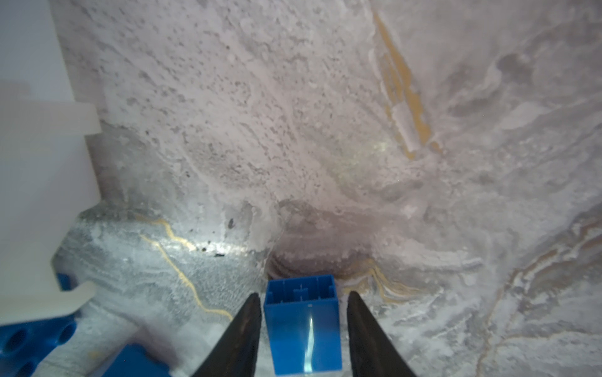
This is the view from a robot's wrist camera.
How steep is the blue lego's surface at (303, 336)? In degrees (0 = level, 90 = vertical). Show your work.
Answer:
Normal (right, down, forward): (0.01, 0.28, -0.96)
Up: (0.01, 0.30, -0.95)
Result: 1°
